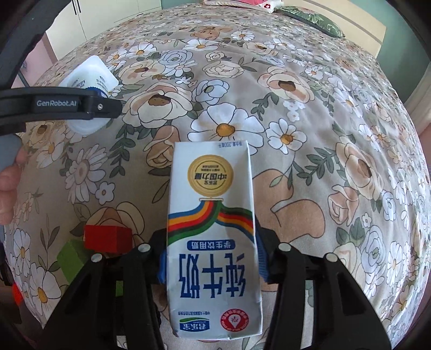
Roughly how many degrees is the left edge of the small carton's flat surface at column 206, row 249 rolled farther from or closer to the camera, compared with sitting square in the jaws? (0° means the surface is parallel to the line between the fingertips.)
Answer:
farther by 1°
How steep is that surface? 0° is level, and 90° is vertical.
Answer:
3°
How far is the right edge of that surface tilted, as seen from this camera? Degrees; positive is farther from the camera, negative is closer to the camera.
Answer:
-4
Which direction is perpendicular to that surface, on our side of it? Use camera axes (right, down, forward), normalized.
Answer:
(-0.01, -0.46, -0.89)
